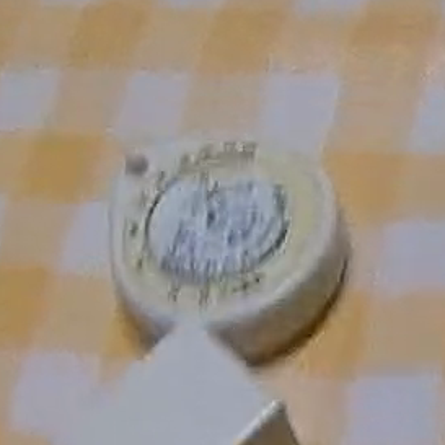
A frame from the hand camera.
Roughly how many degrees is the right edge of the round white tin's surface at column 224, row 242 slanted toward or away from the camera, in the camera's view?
17 degrees toward
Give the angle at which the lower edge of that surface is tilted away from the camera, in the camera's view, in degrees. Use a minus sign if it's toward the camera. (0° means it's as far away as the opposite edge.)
-37
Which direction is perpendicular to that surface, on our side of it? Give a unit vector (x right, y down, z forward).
(-0.23, -0.60, -0.77)
